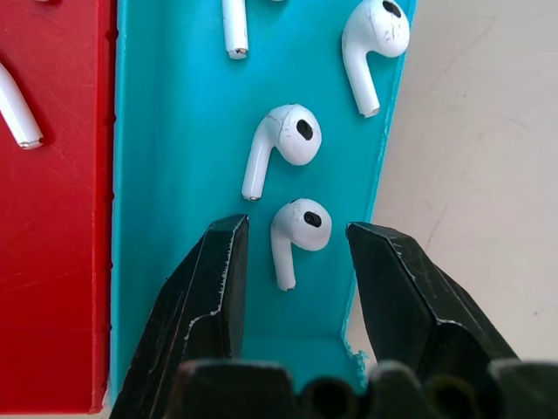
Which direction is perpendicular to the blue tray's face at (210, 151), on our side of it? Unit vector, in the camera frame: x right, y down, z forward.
(0.17, 0.24, -0.96)
